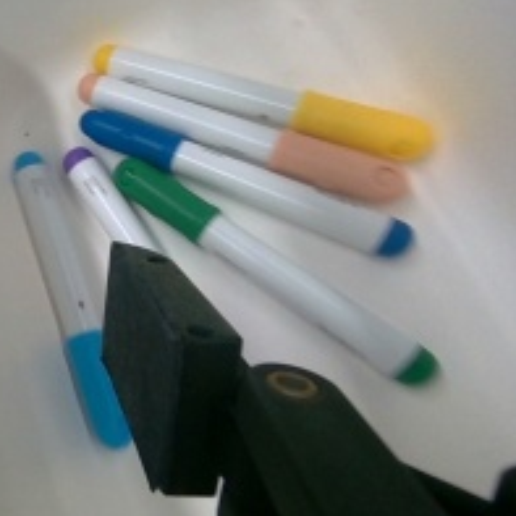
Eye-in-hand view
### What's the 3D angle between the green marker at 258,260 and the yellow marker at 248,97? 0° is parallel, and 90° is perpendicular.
15 deg

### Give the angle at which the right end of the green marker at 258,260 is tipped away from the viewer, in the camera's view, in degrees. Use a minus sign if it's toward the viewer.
2

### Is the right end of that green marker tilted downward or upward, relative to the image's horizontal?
Downward

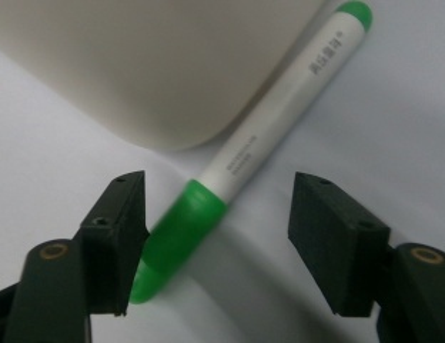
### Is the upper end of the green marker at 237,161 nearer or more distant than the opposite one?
More distant

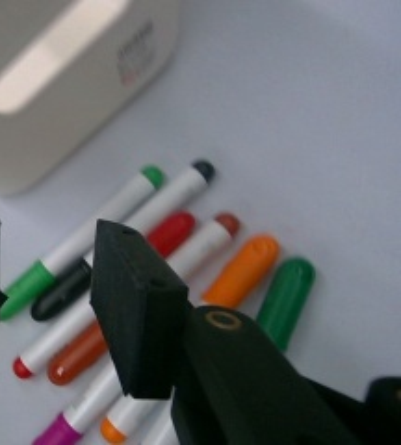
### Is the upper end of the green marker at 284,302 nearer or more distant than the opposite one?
More distant

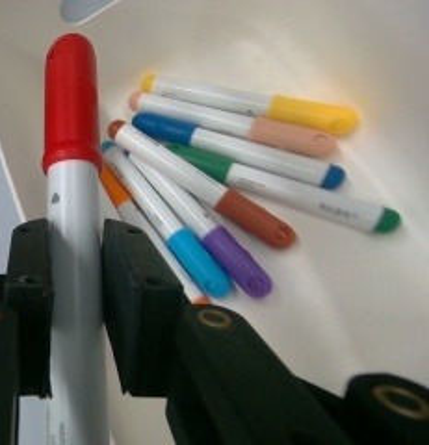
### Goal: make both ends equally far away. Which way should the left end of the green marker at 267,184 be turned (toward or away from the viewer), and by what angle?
Turn it away from the viewer by 4 deg

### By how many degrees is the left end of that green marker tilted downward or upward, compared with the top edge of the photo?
Upward by 19 deg

